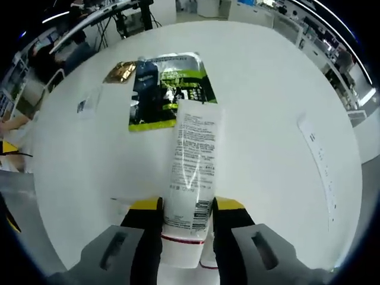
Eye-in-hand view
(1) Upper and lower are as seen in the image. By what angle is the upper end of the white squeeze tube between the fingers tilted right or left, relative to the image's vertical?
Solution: 7 degrees right.
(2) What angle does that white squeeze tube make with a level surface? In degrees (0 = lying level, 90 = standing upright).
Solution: 7 degrees.
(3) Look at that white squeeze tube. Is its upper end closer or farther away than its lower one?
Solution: Farther away.
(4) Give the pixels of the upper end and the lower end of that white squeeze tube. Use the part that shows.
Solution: column 200, row 101 and column 178, row 267
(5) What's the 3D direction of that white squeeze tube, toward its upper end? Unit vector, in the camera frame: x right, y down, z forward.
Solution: (0.12, -0.89, 0.43)
